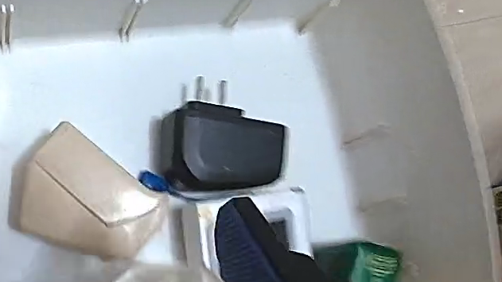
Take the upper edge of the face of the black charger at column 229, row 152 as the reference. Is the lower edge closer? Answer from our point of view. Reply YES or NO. YES
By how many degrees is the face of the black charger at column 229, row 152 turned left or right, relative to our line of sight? right by 28 degrees
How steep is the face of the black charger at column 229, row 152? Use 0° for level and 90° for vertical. 5 degrees
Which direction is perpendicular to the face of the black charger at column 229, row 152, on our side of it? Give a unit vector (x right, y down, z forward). (0.50, -0.16, -0.85)
